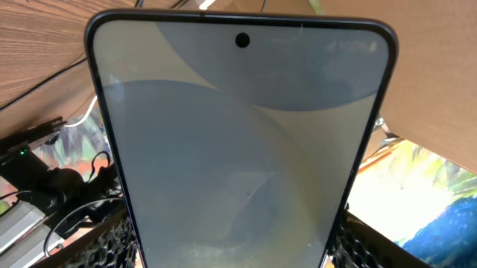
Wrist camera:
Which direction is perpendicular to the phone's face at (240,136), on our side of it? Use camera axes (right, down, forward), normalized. x=-0.02, y=0.46, z=-0.89
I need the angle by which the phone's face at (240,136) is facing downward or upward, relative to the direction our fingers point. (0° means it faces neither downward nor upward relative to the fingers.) down by 1°
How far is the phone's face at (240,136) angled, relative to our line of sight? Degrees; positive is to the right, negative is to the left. -1
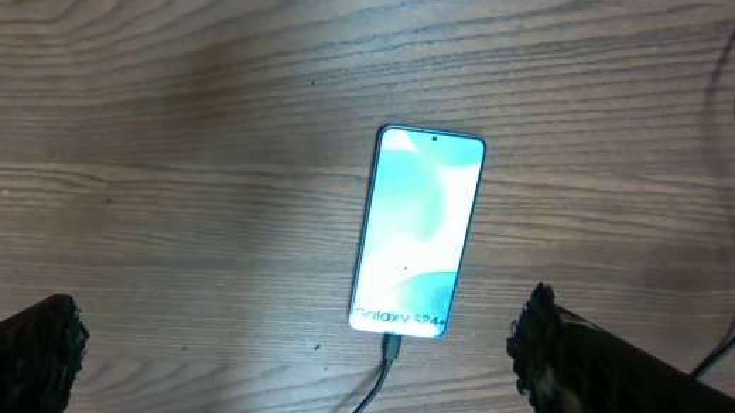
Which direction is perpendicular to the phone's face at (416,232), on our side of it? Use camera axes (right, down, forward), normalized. x=0.11, y=0.33, z=-0.94
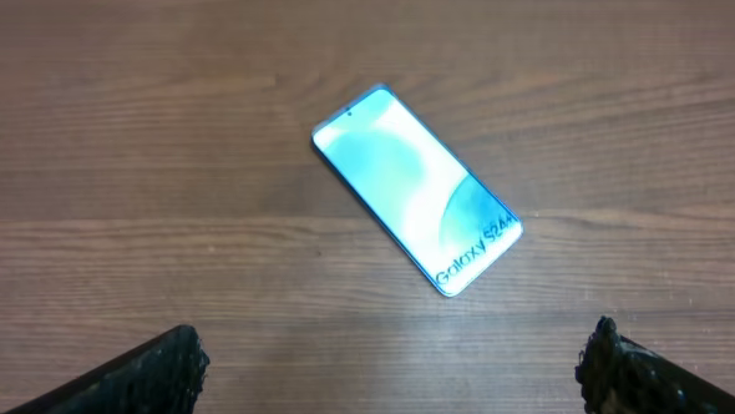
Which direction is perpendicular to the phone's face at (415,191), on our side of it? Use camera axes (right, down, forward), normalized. x=-0.07, y=-0.33, z=-0.94
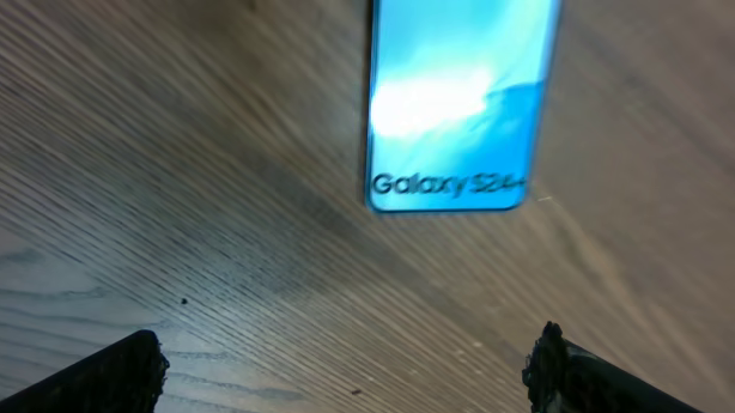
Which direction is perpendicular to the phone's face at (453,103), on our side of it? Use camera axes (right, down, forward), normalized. x=0.18, y=0.30, z=-0.94
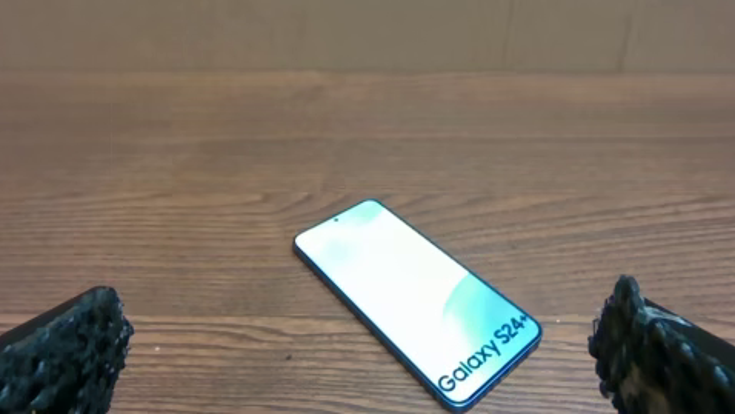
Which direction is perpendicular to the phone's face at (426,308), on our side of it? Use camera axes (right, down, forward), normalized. x=-0.01, y=-0.78, z=-0.63
